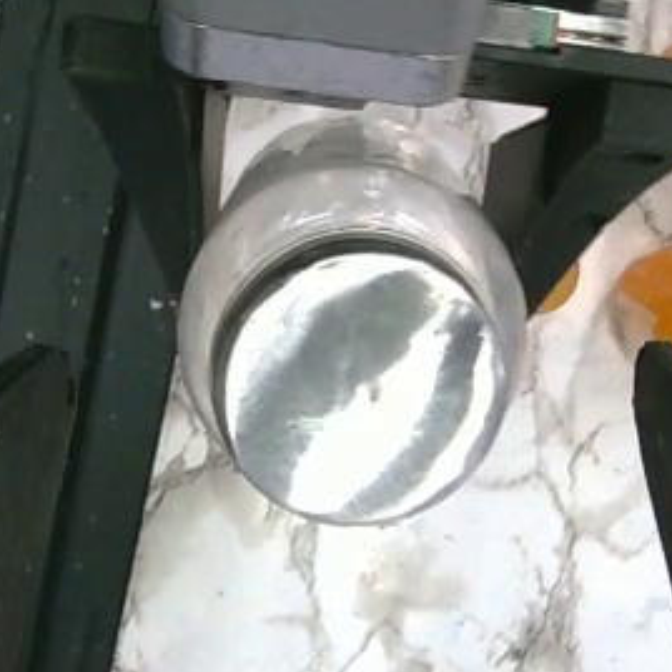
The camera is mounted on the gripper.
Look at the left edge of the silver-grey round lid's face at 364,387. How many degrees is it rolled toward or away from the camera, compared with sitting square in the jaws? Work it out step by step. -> Normal (right, down, forward): x=0.00, y=0.29, z=-0.96
Line between the fingertips: x=1.00, y=-0.01, z=-0.06
Result: 3° toward the camera
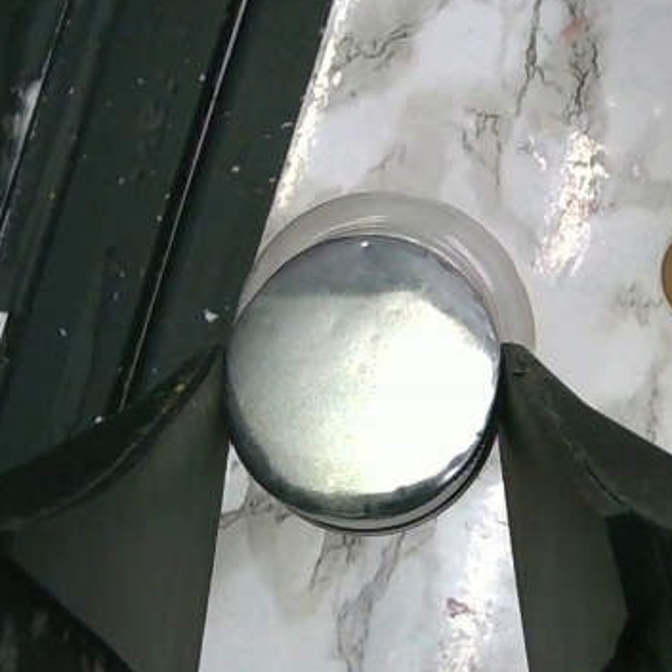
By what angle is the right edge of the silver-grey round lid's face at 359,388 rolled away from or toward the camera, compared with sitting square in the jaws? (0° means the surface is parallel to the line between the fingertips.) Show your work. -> Normal (right, down, forward): x=-0.13, y=-0.20, z=-0.97
Line between the fingertips: x=1.00, y=-0.01, z=-0.08
Result: 3° toward the camera
